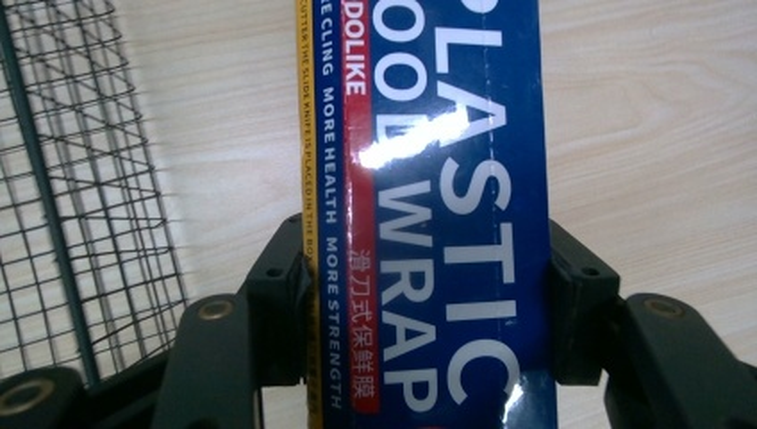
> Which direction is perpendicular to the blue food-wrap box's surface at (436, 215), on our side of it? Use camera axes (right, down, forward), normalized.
[0.12, -0.07, -0.99]
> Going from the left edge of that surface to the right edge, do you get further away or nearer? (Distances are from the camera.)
Further away
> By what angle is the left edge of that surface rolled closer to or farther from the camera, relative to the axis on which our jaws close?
Closer to the camera by 7°
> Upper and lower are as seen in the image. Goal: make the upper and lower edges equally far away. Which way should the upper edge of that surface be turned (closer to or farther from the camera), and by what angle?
Turn it closer to the camera by 4°
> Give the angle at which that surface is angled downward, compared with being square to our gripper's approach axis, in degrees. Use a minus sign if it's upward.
-22
